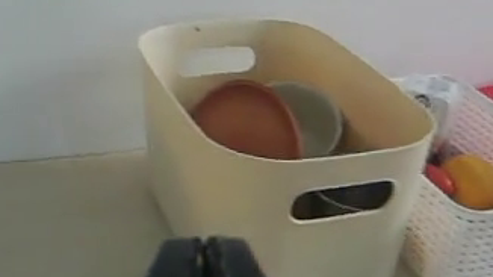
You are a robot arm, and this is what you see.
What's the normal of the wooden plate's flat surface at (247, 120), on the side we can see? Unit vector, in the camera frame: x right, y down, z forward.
(-0.65, -0.13, -0.75)
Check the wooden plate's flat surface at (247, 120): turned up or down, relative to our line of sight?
up
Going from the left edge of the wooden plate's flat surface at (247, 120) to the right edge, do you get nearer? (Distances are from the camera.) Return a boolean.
true
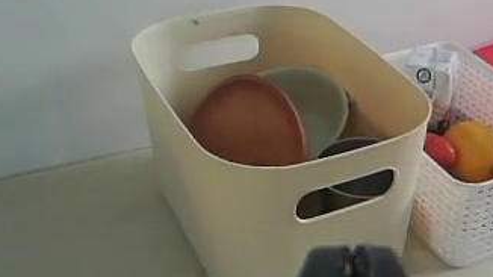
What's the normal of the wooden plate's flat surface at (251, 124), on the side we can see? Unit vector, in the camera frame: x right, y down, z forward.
(-0.70, -0.03, -0.72)
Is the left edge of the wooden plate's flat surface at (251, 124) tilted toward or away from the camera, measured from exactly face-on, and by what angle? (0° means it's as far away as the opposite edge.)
away by 44°
